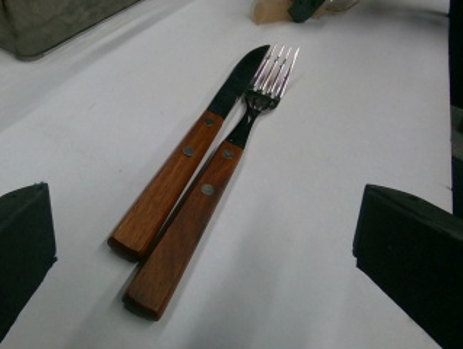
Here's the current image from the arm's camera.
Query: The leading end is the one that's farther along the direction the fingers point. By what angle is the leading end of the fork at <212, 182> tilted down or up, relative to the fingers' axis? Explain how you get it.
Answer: Ends: upper <292, 46>; lower <134, 313>
Axis, lower to upper (right, down, forward): [0.33, -0.62, 0.71]
Fingers: [-0.17, -0.30, 0.94]
Result: up by 26 degrees
